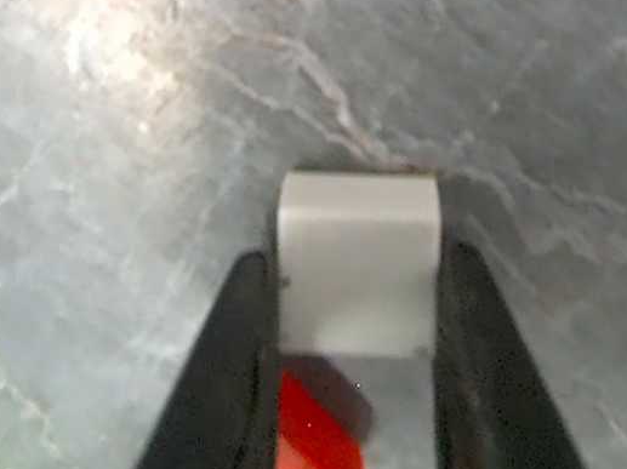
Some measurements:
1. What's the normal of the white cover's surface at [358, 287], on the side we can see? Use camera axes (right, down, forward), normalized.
[-0.11, 0.47, -0.88]
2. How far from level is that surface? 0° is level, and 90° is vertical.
8 deg
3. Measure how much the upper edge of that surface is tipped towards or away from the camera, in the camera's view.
Towards the camera by 31 deg
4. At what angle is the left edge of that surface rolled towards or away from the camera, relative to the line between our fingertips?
Away from the camera by 3 deg
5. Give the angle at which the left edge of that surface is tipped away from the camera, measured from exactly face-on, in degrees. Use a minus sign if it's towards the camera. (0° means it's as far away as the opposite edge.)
4
